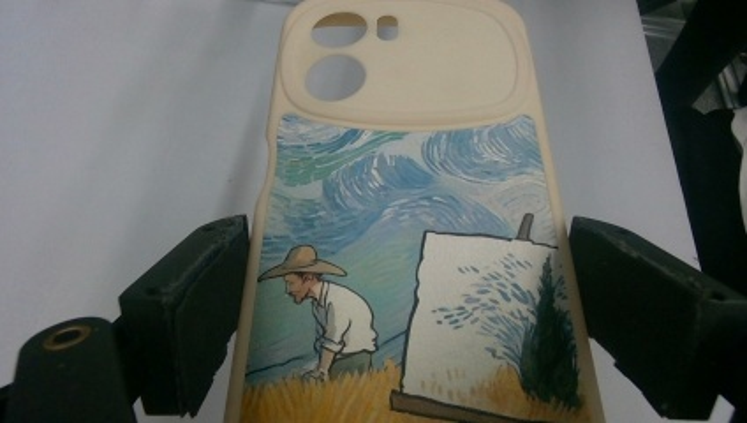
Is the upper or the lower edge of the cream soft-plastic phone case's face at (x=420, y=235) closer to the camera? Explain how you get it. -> Normal (right, down, forward): [0.01, -0.40, -0.92]
Result: the lower edge
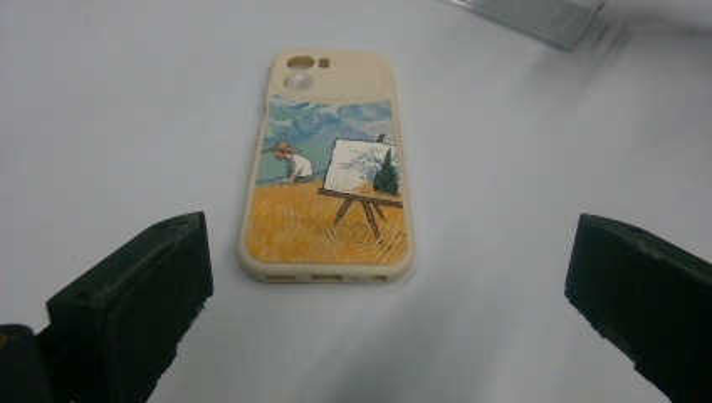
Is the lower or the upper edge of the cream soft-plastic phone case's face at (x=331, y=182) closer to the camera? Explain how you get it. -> Normal (right, down, forward): [0.08, -0.59, -0.81]
Result: the lower edge
